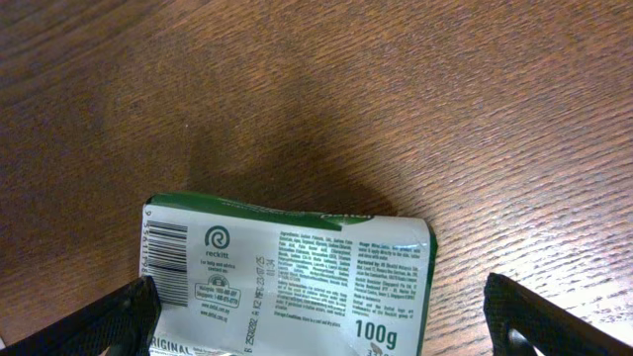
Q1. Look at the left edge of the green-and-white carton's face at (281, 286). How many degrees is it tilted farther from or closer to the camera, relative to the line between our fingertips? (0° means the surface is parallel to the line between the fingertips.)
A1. farther by 7°

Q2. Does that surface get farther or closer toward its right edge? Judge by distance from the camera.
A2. closer

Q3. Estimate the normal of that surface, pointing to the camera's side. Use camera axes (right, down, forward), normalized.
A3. x=-0.12, y=0.04, z=-0.99

